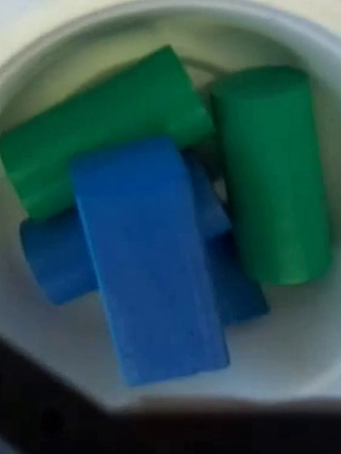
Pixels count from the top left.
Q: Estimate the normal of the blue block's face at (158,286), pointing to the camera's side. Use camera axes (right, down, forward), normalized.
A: [0.08, 0.38, -0.92]
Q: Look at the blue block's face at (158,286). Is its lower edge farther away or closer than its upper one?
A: Farther away.
